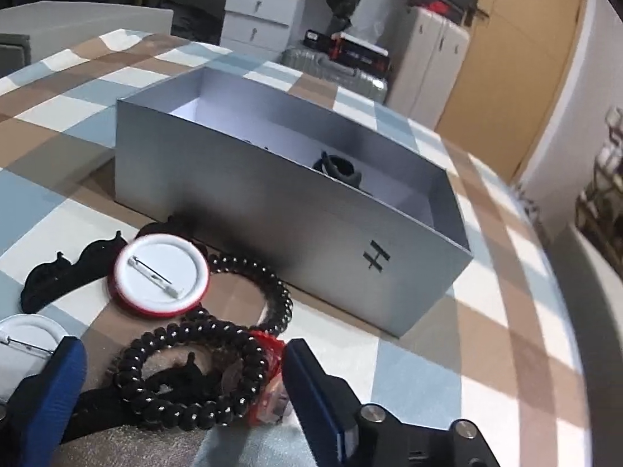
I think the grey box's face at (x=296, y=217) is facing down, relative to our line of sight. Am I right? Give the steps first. Normal (right, down, forward): (-0.20, 0.54, -0.82)
Result: yep
